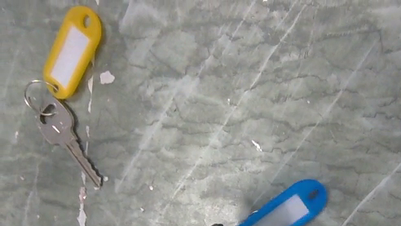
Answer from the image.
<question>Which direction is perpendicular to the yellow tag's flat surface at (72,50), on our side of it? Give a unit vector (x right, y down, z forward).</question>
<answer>x=-0.46, y=-0.06, z=-0.88</answer>
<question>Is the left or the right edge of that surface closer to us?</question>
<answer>Right.</answer>
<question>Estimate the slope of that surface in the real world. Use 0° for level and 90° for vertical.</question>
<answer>5 deg.</answer>
